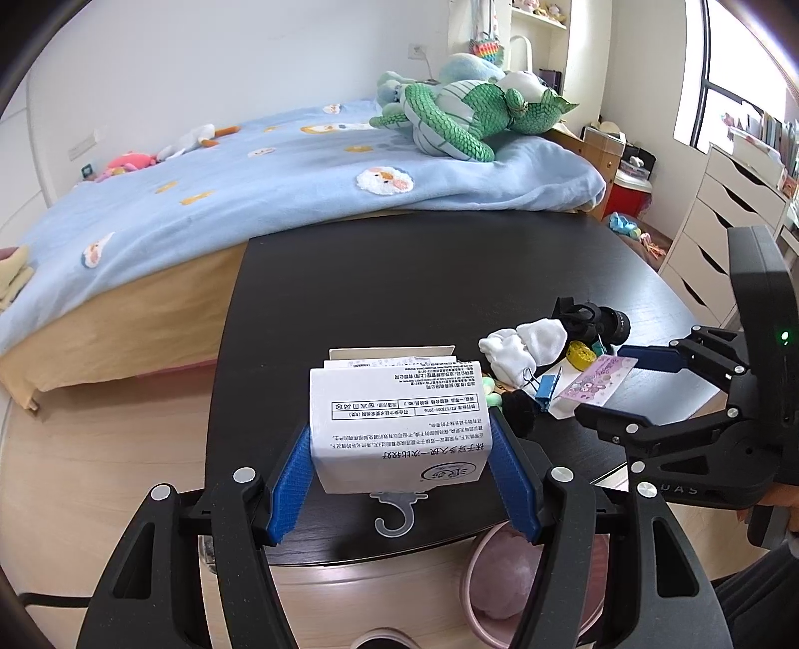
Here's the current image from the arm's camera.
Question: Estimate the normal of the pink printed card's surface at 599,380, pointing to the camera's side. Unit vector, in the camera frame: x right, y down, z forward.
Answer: [-0.37, -0.90, -0.23]

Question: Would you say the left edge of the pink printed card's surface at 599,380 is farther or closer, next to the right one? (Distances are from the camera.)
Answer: farther

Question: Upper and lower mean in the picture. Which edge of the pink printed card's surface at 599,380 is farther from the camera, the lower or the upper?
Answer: upper

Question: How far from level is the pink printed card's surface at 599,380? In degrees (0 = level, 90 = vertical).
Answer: 38°

